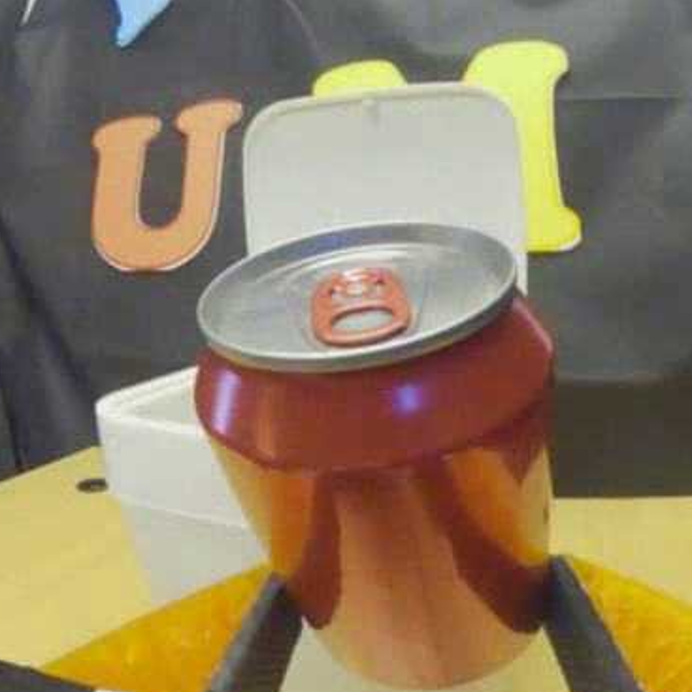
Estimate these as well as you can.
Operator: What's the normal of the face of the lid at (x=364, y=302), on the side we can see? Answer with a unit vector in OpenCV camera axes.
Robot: (-0.22, -0.78, -0.59)
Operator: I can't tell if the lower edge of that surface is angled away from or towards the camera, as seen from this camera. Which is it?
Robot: towards
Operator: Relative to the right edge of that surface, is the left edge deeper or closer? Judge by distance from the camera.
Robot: deeper
